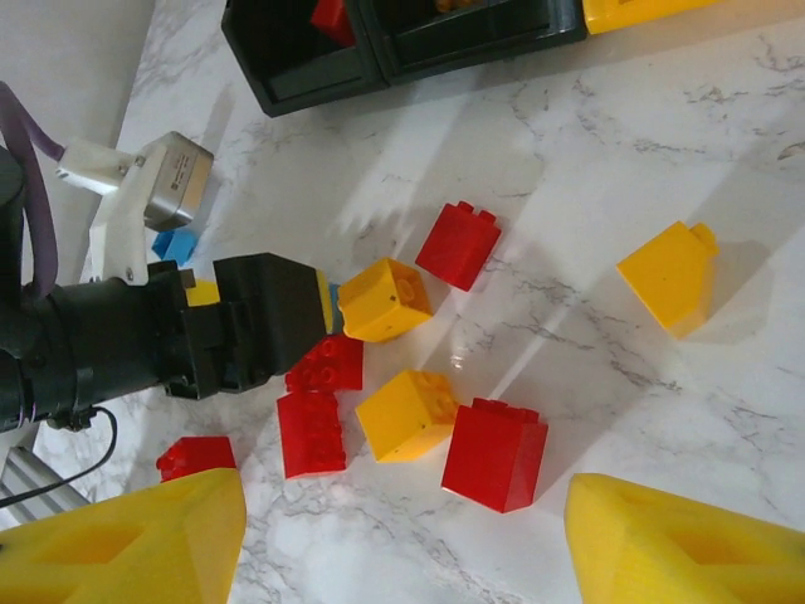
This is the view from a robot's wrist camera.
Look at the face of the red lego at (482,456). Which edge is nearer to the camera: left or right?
right
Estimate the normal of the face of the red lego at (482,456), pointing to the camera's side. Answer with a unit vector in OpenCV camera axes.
x=-0.57, y=-0.19, z=-0.80
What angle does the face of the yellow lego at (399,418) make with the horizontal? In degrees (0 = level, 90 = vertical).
0 degrees
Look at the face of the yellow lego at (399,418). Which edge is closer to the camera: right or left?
right
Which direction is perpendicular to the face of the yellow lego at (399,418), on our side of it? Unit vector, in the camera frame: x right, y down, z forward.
x=-0.59, y=-0.21, z=-0.78
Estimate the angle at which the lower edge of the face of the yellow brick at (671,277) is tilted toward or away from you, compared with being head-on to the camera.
14 degrees toward
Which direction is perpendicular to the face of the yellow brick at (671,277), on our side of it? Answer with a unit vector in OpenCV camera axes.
x=-0.57, y=-0.20, z=-0.79
